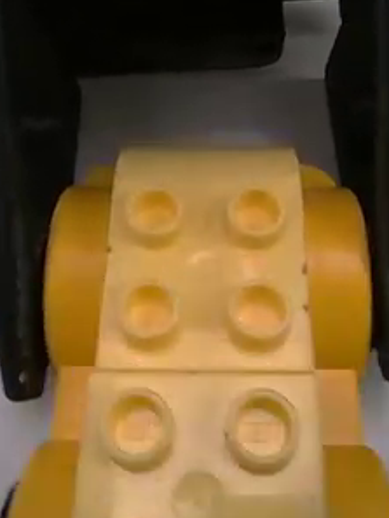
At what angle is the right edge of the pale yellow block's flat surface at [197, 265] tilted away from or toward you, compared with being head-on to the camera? Toward by 3 deg.
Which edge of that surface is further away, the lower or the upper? Upper.
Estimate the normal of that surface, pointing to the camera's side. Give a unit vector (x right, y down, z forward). [-0.06, -0.41, -0.91]
